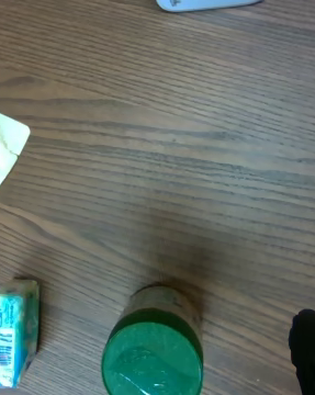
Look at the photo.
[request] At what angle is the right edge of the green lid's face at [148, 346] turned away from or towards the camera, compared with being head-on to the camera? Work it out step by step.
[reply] Normal (right, down, forward): [-0.07, 0.03, -1.00]
Result: 6° towards
